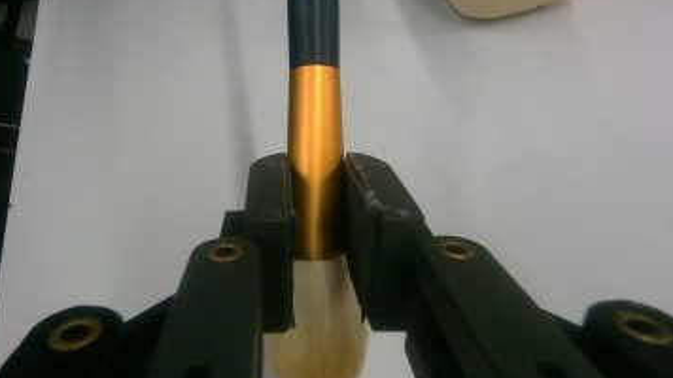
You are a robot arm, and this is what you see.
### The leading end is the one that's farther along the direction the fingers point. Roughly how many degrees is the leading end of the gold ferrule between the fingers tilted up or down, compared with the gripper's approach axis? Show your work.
Ends: upper <315, 65>; lower <319, 258>
Axis, lower to upper (right, down, forward): x=-0.03, y=-1.00, z=0.08
Fingers: x=-0.12, y=-0.28, z=0.95
Result: Up by 69°.

